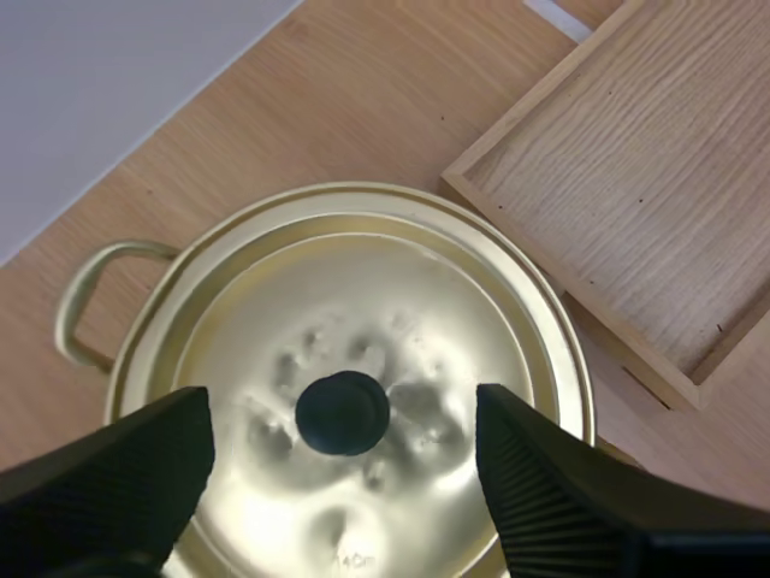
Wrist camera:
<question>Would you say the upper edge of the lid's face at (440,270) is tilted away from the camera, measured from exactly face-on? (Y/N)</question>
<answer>Y</answer>
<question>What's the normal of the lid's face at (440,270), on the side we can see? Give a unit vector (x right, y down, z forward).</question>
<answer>(-0.06, -0.21, -0.98)</answer>
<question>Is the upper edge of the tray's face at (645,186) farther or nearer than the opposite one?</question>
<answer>farther</answer>
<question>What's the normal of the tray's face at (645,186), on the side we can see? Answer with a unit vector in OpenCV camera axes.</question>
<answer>(-0.07, -0.19, -0.98)</answer>
